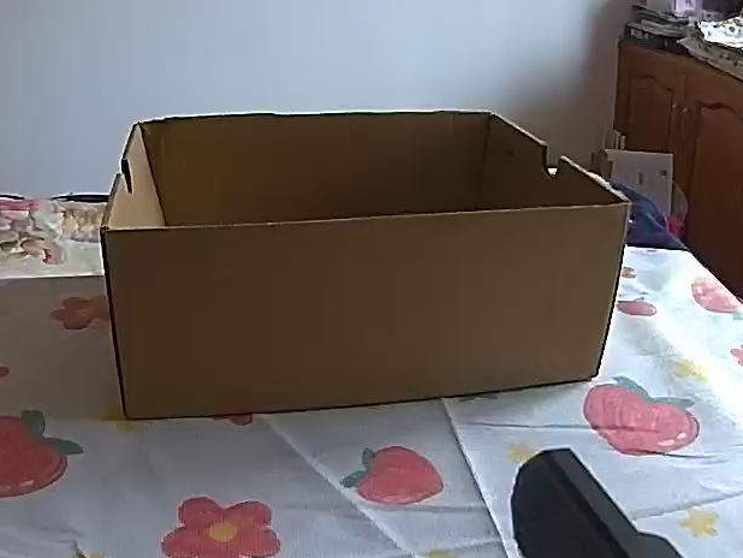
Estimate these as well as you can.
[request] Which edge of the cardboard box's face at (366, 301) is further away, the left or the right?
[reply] right
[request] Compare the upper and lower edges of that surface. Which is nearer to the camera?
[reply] upper
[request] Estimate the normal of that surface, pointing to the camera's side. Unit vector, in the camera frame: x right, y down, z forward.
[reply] (0.22, 0.47, -0.86)
